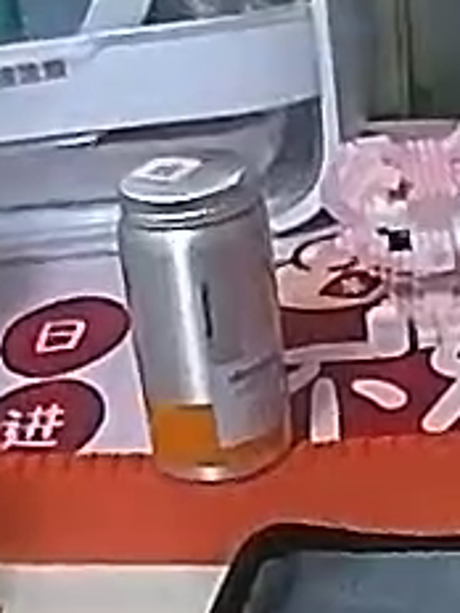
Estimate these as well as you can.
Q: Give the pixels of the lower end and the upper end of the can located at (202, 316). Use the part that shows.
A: (220, 481) and (187, 151)
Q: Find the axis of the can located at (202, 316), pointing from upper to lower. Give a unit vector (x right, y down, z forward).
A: [0.09, 0.92, 0.39]
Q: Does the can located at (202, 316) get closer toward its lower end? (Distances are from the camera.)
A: No.
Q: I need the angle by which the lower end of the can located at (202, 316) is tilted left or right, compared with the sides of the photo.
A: Right by 6°.
